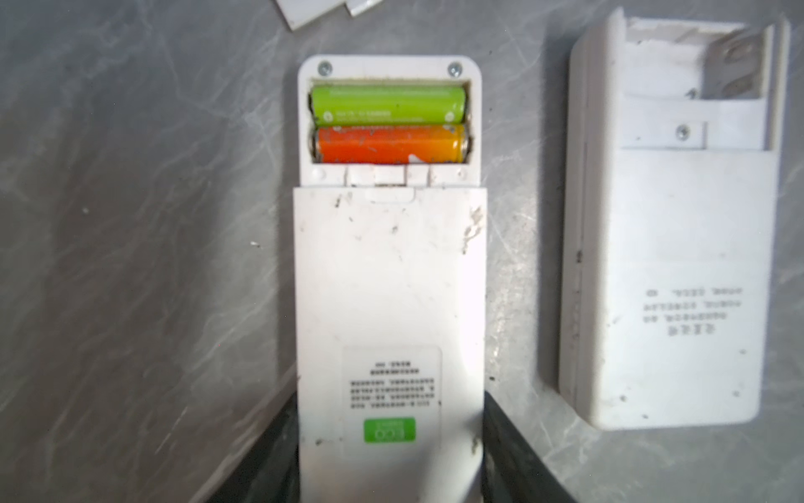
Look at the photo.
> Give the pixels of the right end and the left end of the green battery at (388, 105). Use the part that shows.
(465, 104) and (310, 106)
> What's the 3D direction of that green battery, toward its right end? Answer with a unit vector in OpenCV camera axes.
x=0.99, y=-0.04, z=0.10
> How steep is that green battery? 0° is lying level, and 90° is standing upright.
0°.
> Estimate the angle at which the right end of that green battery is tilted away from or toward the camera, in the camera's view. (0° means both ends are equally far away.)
Away by 4°.
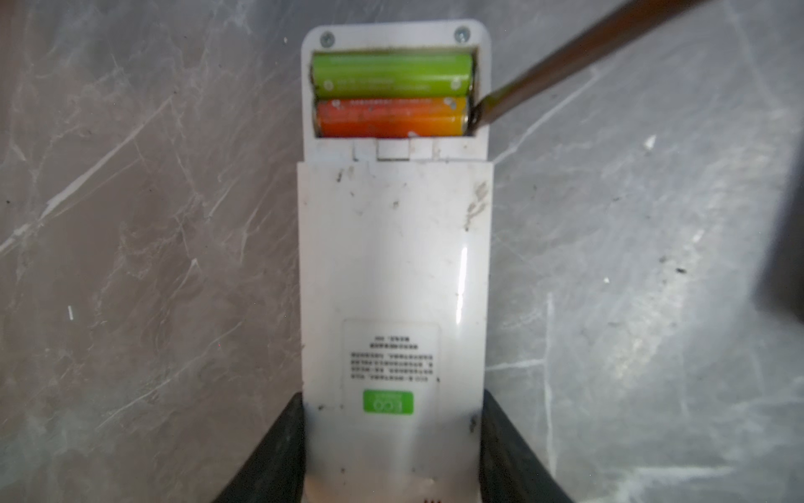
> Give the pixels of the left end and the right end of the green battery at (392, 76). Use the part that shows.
(311, 74) and (472, 77)
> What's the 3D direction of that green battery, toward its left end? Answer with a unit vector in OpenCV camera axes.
x=-1.00, y=-0.07, z=0.05
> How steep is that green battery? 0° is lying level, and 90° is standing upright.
13°.
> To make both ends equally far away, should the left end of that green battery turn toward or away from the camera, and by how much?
Turn it toward the camera by 7°.
